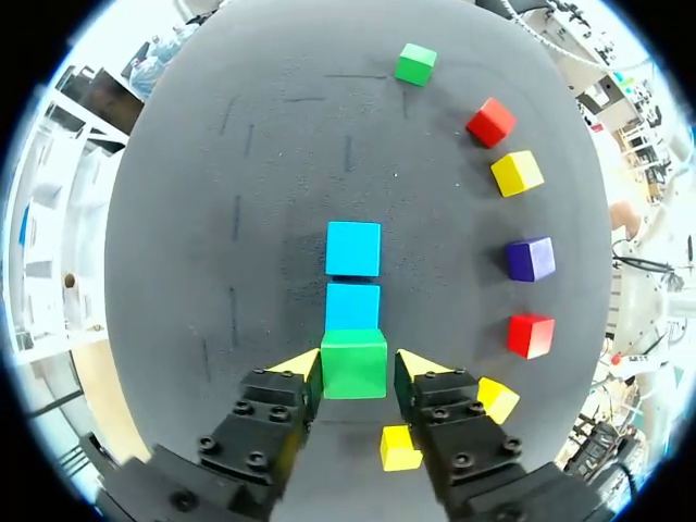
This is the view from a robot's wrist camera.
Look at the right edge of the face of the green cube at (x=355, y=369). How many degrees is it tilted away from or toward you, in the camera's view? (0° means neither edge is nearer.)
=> 0°.
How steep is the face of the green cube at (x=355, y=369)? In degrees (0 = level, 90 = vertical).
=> 3°.
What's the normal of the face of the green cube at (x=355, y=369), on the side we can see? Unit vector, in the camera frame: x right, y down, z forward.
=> [-0.03, -0.07, -1.00]
